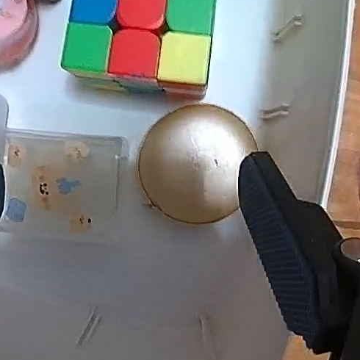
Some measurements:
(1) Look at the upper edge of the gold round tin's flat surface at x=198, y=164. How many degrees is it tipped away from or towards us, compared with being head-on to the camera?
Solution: Towards by 2°.
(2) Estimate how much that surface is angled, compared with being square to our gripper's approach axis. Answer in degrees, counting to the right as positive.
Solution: -11
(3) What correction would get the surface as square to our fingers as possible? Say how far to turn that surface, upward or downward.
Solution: Turn it down by 29°.
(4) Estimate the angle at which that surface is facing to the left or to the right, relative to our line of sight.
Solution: 0°.
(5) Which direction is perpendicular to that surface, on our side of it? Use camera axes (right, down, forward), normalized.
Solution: (-0.04, 0.06, -1.00)
